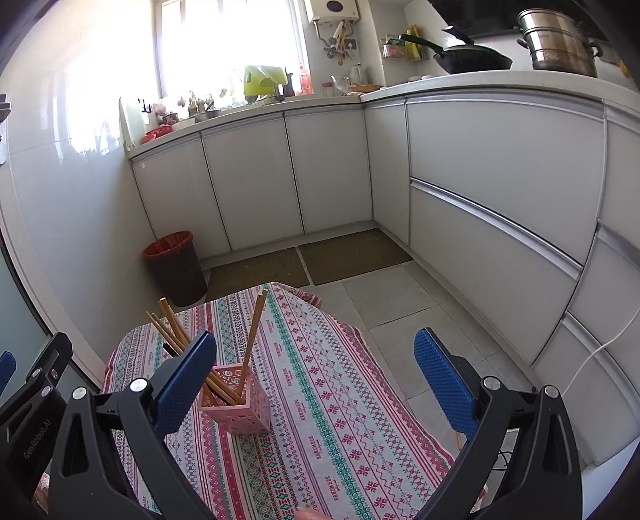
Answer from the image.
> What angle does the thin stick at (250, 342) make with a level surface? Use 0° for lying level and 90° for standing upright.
52°
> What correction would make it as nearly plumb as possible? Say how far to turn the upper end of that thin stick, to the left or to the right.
turn it 37° left
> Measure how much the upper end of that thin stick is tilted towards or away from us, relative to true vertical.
14° away
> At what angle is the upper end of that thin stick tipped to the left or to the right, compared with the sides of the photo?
13° right
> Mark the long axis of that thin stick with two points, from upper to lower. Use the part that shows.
(263, 288) and (238, 396)
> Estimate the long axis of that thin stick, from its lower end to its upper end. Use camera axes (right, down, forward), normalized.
x=0.28, y=-0.96, z=-0.01
